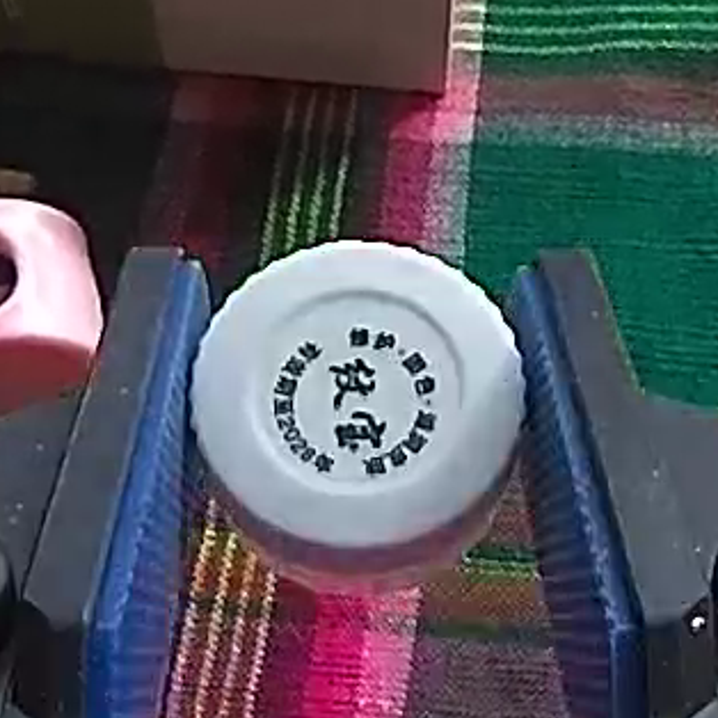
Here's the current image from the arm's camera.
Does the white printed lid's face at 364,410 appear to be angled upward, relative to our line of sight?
yes
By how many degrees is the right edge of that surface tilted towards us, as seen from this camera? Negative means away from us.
4
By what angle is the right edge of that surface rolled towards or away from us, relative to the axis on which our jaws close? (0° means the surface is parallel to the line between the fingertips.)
towards us by 5 degrees
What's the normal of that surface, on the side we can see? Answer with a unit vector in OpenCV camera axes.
[-0.07, -0.24, -0.97]
